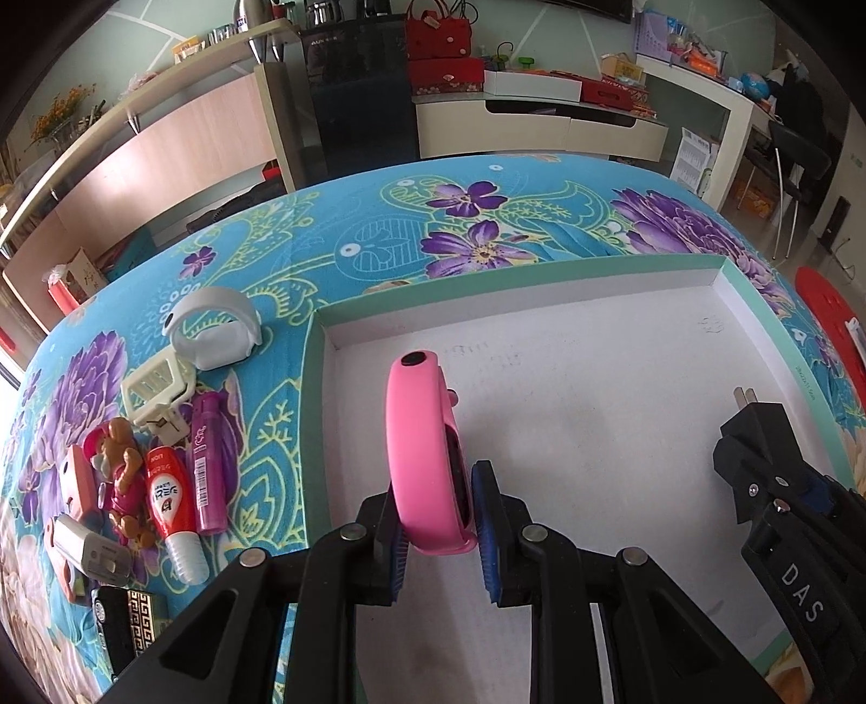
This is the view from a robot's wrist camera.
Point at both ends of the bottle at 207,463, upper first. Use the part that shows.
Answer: 207,391 and 214,535
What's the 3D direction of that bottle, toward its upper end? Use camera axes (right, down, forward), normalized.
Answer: x=-0.35, y=-0.73, z=0.59
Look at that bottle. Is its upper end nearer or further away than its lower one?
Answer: Further away
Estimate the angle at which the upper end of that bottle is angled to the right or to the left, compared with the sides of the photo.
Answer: 3 degrees left
